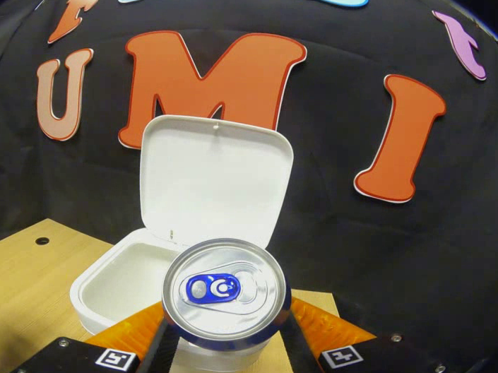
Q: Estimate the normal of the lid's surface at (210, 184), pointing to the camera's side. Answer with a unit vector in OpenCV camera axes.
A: x=-0.09, y=0.31, z=-0.95
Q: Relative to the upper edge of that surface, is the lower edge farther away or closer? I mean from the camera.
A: Farther away.
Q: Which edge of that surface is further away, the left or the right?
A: The left edge.
